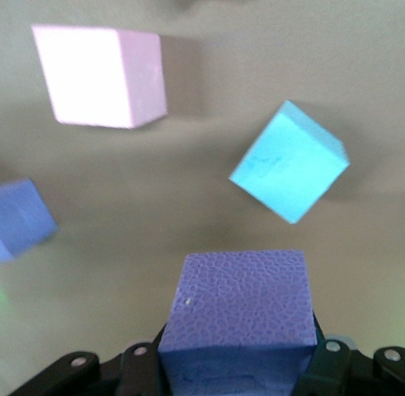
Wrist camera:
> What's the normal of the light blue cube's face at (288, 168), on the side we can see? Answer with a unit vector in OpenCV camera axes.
x=-0.32, y=0.42, z=-0.85
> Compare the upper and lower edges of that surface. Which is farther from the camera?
the lower edge
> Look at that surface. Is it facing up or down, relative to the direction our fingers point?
down
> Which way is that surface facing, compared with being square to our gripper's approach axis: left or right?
left
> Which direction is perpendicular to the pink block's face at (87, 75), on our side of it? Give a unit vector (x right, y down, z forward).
x=-0.31, y=0.42, z=-0.85
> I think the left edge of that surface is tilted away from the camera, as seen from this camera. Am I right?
yes
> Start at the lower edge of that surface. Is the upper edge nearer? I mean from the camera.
yes
